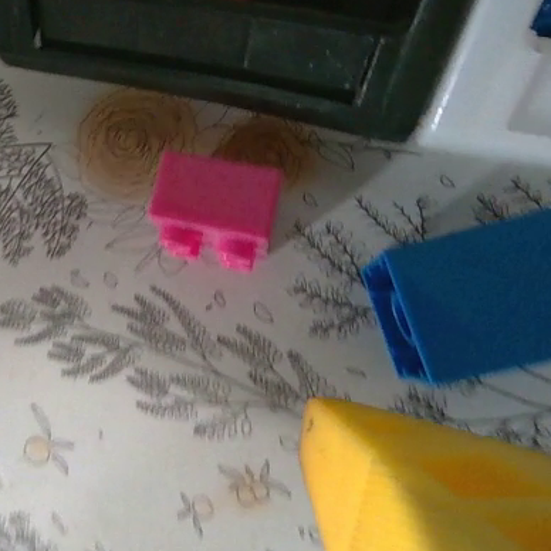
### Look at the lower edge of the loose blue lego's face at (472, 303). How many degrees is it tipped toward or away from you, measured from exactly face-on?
toward by 5 degrees

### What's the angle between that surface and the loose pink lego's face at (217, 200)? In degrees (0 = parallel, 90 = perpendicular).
1 degree

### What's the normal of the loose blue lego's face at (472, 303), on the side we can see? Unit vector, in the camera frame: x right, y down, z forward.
x=0.03, y=-0.11, z=-0.99

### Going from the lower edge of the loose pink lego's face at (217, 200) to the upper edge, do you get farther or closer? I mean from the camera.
farther

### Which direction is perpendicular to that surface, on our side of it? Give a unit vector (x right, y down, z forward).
x=0.02, y=-0.13, z=-0.99

